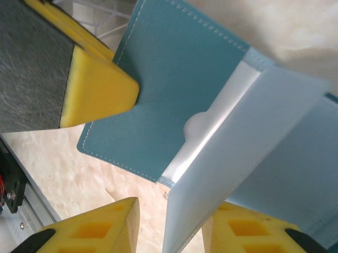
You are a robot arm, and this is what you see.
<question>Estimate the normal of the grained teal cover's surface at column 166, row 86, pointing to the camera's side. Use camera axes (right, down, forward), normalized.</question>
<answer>x=0.02, y=0.42, z=-0.91</answer>
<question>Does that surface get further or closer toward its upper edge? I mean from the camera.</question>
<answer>Closer.</answer>
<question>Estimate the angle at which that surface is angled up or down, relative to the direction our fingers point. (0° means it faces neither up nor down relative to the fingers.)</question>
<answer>0°.</answer>
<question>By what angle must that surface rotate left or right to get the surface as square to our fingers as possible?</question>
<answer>Turn it 1° left.</answer>
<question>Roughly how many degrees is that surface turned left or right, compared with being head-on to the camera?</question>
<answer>1° right.</answer>
